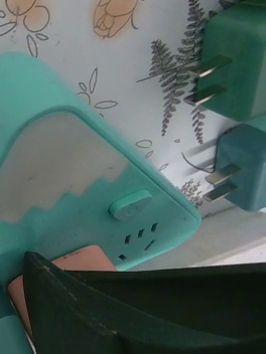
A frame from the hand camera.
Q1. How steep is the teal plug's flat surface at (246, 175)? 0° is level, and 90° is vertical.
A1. 84°.

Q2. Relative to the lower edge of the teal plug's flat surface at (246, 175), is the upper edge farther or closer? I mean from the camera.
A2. Closer.

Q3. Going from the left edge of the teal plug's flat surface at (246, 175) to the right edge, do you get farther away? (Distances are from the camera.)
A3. No.

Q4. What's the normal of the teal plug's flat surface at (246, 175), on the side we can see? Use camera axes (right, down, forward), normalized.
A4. [-0.73, 0.44, -0.52]

